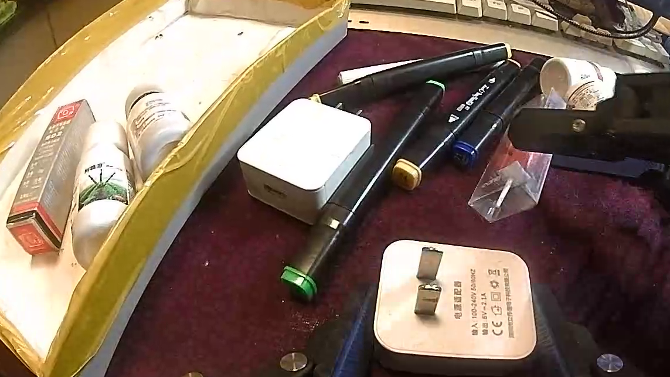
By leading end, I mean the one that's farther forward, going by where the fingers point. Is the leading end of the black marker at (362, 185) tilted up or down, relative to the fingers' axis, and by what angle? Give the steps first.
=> Ends: upper (440, 82); lower (290, 291)
Axis, lower to upper (right, down, forward): [0.52, -0.67, 0.52]
Fingers: [0.29, -0.23, 0.93]
Result: 32° up.
